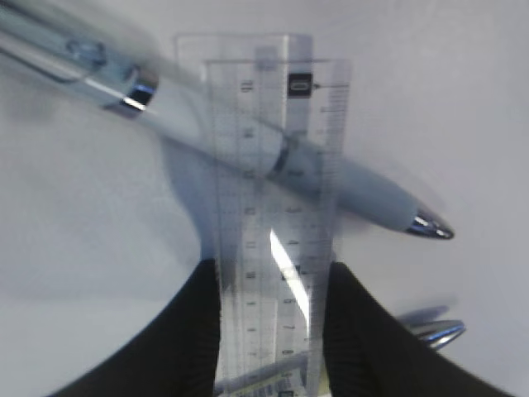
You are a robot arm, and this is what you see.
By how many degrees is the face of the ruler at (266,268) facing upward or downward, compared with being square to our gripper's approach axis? Down by 12°
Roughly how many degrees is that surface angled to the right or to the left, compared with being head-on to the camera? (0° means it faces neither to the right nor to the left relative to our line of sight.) Left by 1°
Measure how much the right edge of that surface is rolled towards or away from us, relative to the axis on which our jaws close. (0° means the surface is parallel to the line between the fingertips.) 0°
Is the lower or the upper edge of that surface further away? Lower
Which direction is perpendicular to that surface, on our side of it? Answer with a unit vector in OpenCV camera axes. [-0.02, 0.57, -0.82]
